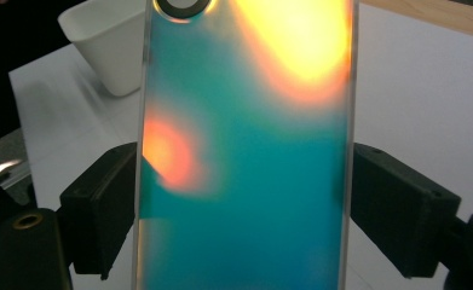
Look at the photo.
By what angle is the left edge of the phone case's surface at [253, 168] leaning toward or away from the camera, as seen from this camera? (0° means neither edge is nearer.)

5 degrees toward

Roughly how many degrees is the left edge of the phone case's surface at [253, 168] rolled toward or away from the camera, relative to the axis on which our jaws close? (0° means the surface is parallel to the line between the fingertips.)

3 degrees away

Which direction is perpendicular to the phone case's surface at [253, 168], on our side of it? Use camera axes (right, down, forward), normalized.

x=0.03, y=0.05, z=-1.00

